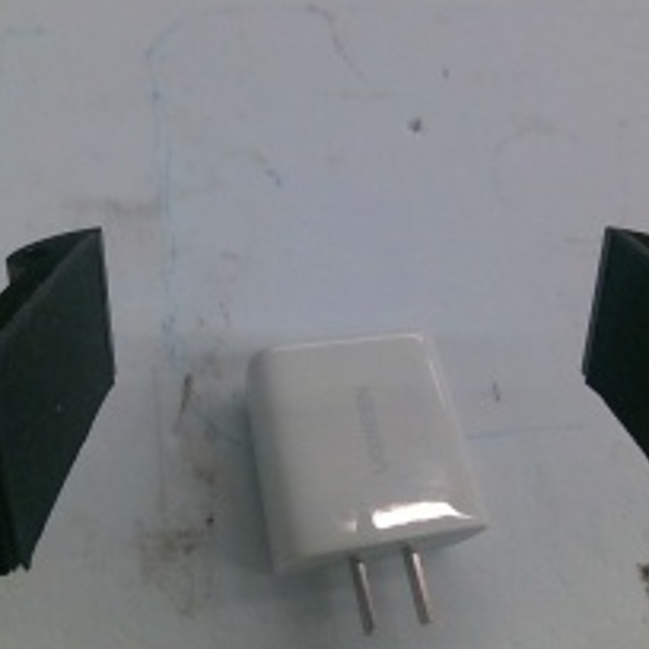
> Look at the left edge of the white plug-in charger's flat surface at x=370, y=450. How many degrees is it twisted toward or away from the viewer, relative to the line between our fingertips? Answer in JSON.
{"direction": "toward", "degrees": 6}
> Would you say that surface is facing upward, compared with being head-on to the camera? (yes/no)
yes
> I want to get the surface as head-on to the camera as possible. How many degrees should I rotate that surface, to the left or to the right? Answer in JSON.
{"turn": "left", "degrees": 12}
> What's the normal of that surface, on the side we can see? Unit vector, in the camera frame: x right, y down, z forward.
(0.14, -0.44, -0.89)
